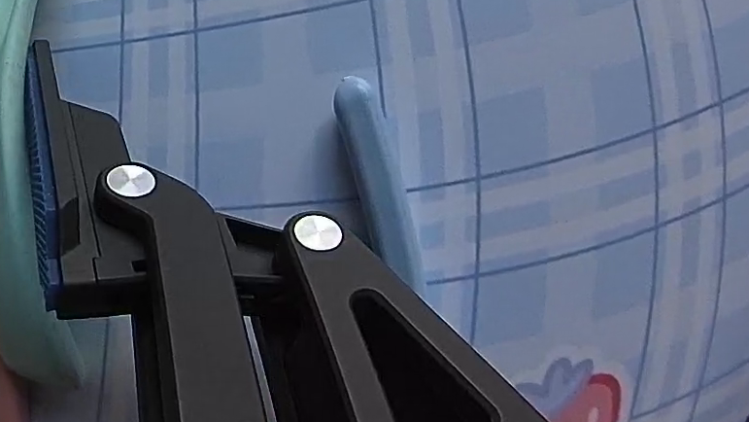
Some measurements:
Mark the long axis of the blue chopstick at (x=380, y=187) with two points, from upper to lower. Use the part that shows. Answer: (x=343, y=78) and (x=410, y=298)
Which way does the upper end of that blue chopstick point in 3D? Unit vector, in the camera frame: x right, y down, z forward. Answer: x=-0.34, y=-0.94, z=-0.04
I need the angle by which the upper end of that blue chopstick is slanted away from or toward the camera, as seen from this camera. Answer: 1° toward the camera
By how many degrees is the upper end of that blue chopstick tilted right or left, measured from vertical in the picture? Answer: 17° left
